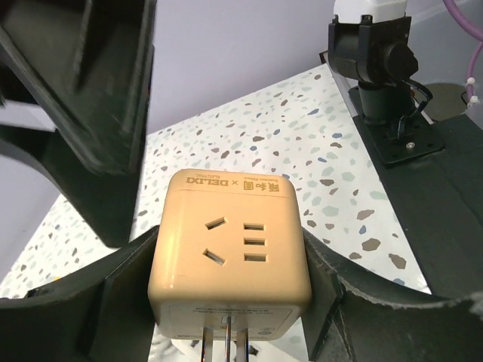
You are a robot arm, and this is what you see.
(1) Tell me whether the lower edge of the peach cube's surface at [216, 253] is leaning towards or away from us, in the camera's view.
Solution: Towards us.
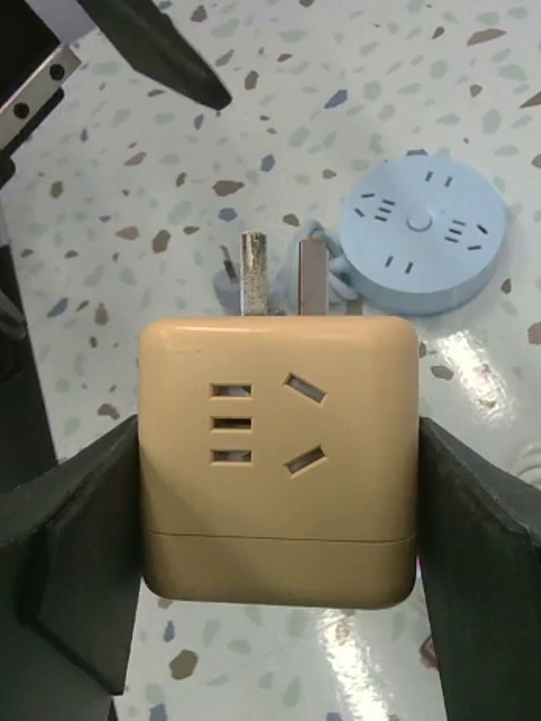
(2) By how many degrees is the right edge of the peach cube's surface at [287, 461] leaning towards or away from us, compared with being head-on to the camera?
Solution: Towards us by 6°.
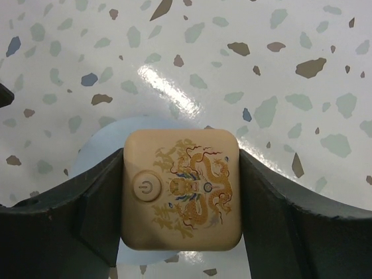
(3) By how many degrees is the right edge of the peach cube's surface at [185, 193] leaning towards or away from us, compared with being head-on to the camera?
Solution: Towards us by 1°.
